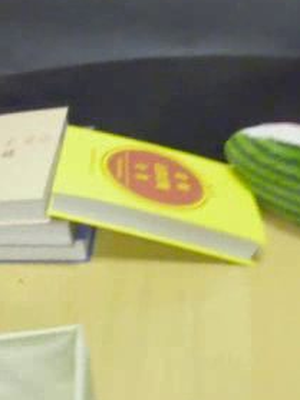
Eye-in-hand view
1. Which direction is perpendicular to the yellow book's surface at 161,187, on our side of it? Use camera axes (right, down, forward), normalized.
x=0.31, y=-0.76, z=-0.57
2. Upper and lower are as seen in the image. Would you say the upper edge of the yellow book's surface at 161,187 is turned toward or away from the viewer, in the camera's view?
away from the viewer
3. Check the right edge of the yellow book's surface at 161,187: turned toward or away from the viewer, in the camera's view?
away from the viewer
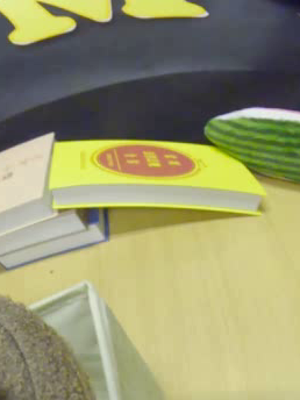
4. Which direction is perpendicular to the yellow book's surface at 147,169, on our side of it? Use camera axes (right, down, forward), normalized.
x=0.09, y=-0.83, z=-0.56
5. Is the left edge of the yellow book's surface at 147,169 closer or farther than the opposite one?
closer
